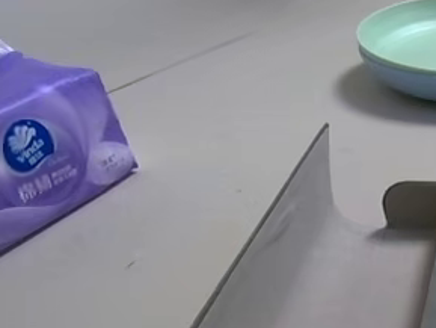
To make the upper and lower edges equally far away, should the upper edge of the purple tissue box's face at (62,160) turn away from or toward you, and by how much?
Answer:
turn it 5 deg away from me
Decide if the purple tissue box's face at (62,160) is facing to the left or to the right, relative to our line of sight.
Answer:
to the right
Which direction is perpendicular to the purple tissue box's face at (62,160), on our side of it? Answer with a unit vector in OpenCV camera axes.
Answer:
x=0.78, y=0.08, z=-0.62
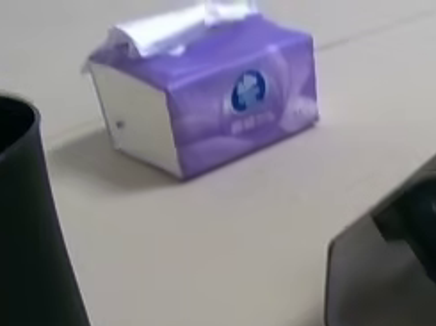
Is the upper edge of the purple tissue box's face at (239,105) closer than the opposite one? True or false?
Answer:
true
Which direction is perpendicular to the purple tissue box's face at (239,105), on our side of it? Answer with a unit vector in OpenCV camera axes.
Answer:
x=0.58, y=0.24, z=-0.78
